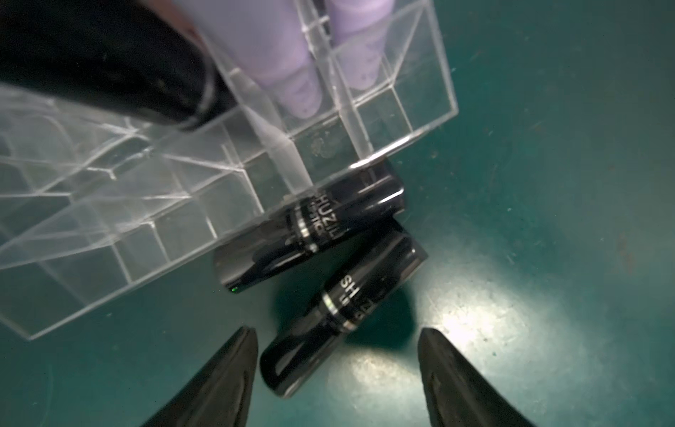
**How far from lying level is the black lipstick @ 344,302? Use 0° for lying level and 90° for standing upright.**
3 deg

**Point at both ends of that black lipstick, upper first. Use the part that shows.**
409,234 and 266,383

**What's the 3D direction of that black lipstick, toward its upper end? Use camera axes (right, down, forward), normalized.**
x=0.70, y=-0.71, z=-0.06

